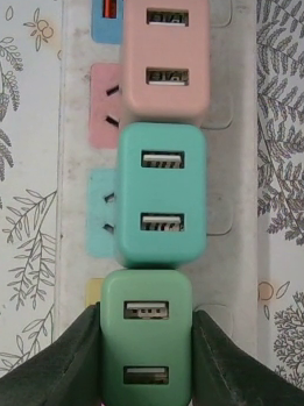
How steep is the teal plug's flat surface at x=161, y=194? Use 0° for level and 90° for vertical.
1°.
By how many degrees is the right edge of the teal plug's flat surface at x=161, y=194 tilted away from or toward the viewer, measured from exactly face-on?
Away from the viewer by 6°.
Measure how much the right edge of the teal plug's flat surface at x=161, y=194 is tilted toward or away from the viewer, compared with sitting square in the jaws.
Away from the viewer by 5°.
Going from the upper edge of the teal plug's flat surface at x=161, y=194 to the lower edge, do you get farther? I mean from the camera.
No.
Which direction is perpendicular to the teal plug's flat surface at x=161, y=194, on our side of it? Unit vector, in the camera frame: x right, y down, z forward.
(0.08, -0.19, -0.98)
